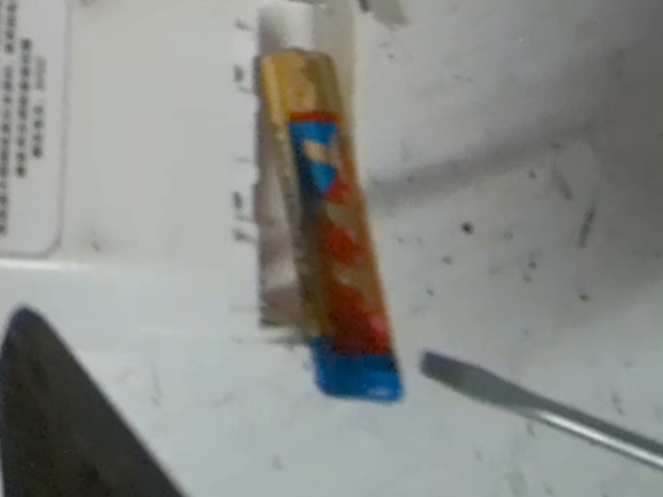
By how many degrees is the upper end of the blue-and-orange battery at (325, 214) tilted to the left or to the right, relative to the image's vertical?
11° left.

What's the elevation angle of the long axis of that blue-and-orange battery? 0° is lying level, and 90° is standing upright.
8°.

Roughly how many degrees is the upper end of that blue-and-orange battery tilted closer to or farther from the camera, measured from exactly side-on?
4° closer.

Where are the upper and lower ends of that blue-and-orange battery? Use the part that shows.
(293, 50) and (362, 399)

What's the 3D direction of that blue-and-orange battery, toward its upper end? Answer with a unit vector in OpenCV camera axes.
(-0.09, -0.99, -0.10)

